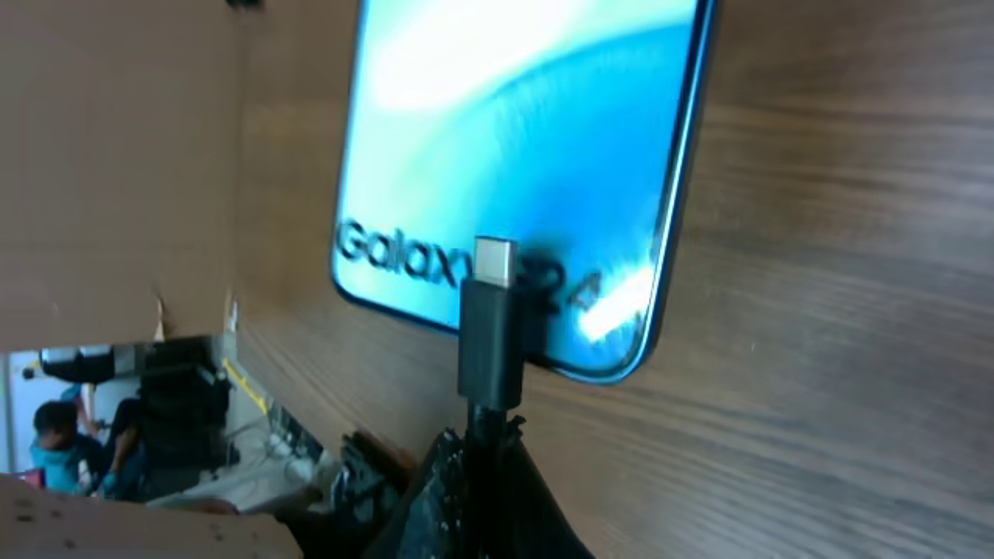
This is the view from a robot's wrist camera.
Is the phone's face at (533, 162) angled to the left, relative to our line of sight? Yes.
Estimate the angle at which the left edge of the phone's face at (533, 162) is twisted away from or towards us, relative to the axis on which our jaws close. 29 deg away from us.
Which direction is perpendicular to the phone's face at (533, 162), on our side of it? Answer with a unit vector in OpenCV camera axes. [-0.49, -0.01, -0.87]
